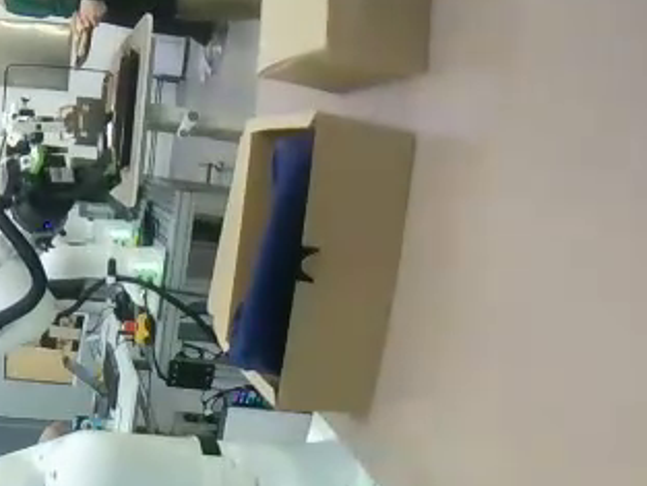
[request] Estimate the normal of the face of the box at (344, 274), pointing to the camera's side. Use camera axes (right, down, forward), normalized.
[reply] [0.33, 0.13, -0.93]
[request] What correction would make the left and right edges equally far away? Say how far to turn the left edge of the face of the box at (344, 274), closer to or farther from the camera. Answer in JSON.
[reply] {"turn": "farther", "degrees": 21}
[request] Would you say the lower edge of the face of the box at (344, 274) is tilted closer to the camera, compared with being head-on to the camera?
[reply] No.
